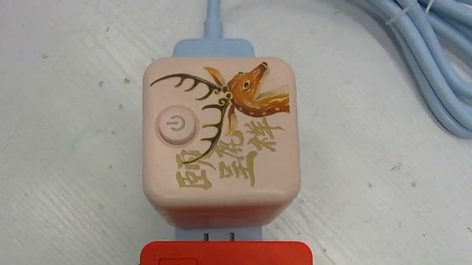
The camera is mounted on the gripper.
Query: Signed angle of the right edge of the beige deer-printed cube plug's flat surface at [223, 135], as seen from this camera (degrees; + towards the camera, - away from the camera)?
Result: -1
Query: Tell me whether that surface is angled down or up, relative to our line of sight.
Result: Up.
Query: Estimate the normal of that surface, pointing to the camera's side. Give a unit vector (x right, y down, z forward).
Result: x=0.05, y=-0.36, z=-0.93
